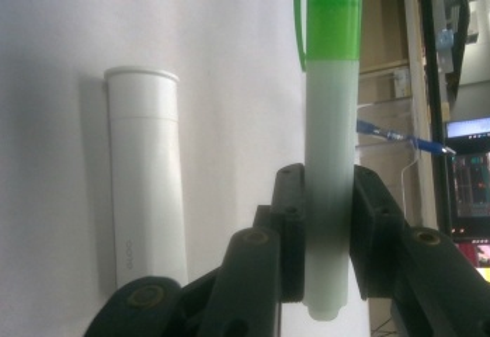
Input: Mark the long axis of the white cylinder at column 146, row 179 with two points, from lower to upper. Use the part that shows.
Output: column 155, row 290 and column 138, row 67
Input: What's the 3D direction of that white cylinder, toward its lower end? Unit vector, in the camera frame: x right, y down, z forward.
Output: x=0.06, y=1.00, z=0.03
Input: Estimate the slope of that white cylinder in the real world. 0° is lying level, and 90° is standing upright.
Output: 3 degrees
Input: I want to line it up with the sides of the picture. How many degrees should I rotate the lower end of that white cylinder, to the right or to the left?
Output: turn it to the left by 4 degrees
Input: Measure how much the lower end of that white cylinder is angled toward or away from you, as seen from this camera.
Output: away from me by 3 degrees
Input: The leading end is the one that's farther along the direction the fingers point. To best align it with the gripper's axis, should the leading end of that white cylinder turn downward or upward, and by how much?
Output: turn it downward by 75 degrees
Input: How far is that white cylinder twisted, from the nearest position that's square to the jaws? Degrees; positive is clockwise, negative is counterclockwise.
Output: -4
